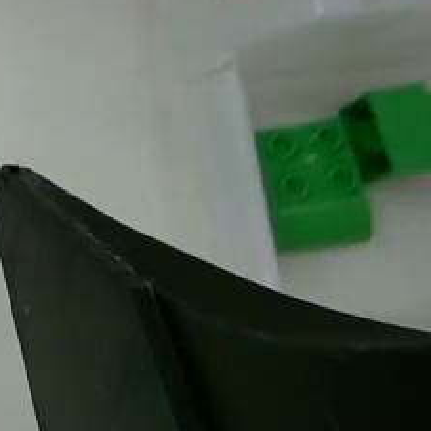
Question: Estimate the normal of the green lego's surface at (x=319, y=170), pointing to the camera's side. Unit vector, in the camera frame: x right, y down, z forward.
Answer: (0.18, -0.08, -0.98)

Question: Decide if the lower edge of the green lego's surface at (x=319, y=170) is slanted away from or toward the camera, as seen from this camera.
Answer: Toward.

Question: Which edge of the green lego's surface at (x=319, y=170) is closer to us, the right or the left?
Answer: Left.

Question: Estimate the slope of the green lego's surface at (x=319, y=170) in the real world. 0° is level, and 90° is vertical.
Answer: 2°.

